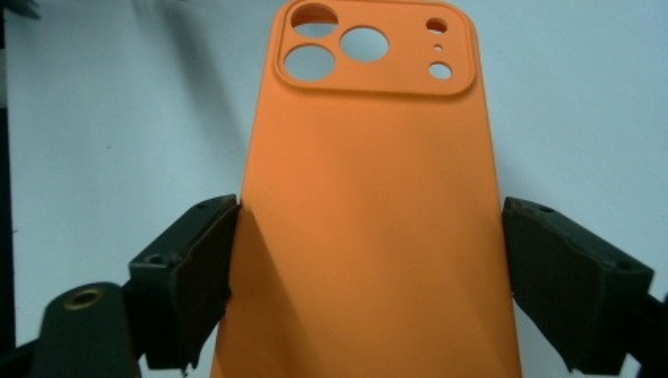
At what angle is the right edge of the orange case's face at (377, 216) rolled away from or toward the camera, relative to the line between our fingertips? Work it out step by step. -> Normal (right, down, forward): x=0.00, y=-0.34, z=-0.94
Line between the fingertips: x=1.00, y=0.01, z=0.01
Result: 0°.
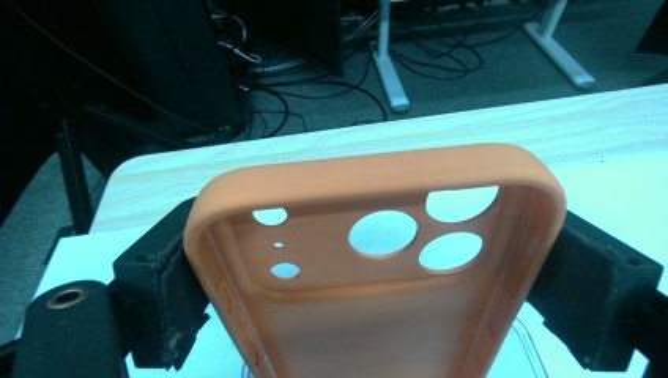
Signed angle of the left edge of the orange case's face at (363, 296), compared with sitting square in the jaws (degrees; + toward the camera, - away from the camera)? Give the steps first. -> Normal (right, down, forward): x=0.02, y=0.56, z=-0.83
Line between the fingertips: x=1.00, y=0.00, z=0.00
Result: 1
